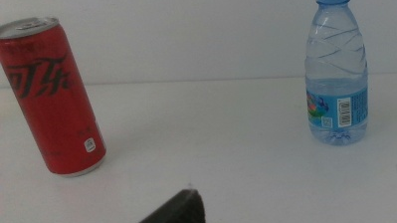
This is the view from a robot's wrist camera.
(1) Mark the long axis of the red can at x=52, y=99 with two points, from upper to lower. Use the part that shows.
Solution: x=20, y=20 and x=83, y=174
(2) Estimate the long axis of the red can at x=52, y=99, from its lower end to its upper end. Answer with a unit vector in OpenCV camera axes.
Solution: x=-0.20, y=-0.87, z=-0.45
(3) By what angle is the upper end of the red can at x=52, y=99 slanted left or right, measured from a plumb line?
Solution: left by 3°
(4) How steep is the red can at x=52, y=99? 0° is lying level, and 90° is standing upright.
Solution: 87°
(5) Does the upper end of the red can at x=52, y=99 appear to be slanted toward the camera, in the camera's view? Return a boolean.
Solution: true
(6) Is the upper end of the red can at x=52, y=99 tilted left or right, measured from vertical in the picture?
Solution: left
